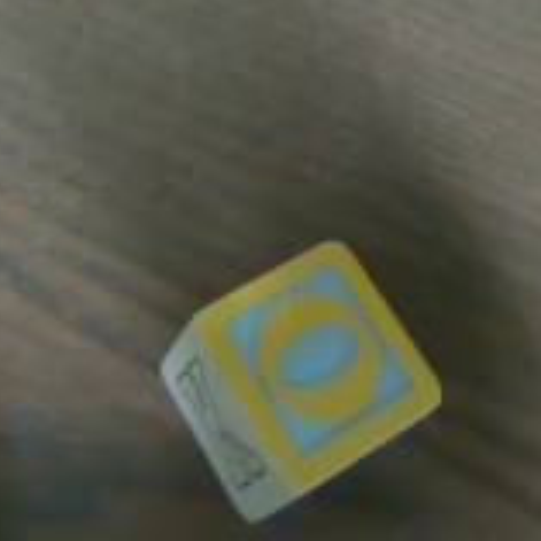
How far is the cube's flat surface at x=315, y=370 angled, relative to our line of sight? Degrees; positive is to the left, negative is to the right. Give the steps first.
Normal (right, down, forward): [0.25, -0.27, -0.93]
Result: -17
